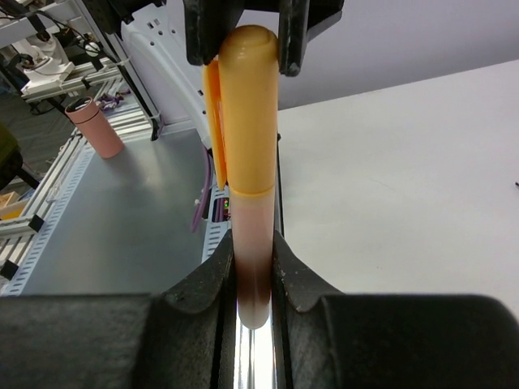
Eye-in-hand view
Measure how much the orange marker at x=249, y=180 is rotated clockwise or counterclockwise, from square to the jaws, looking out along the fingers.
CCW by 1 degree
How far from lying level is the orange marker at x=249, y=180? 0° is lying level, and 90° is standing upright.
72 degrees
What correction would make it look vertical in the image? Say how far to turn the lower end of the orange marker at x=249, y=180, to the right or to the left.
turn it left by 3 degrees
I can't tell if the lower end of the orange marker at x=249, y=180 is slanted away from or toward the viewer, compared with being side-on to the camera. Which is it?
away
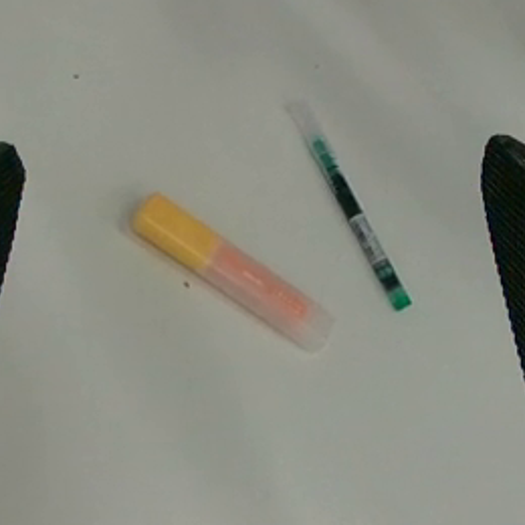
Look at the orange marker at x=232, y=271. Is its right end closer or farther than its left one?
farther
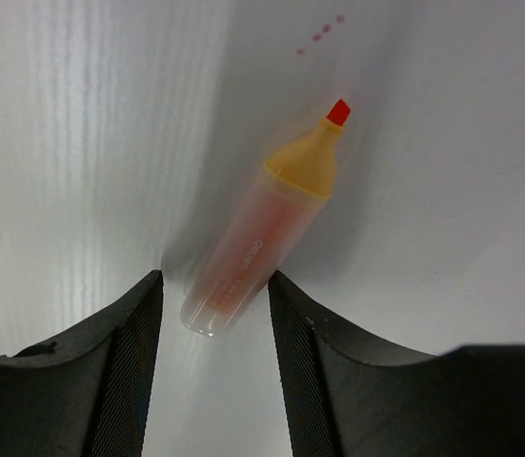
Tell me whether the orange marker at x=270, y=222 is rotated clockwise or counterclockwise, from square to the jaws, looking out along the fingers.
CW
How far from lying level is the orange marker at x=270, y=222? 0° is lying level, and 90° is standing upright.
4 degrees
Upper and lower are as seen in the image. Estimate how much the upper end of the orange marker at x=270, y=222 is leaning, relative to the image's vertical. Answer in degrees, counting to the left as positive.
-33
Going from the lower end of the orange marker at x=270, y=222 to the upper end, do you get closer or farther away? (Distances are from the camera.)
closer
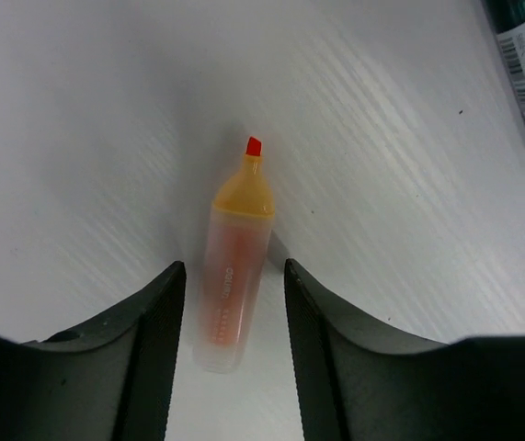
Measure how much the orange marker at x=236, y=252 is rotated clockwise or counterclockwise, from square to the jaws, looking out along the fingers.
CW by 10 degrees
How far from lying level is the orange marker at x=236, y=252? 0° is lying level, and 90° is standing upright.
1 degree
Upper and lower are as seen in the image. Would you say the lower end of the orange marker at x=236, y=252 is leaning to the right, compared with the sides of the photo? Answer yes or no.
no
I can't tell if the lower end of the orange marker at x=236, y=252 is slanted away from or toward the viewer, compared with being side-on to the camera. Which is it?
away
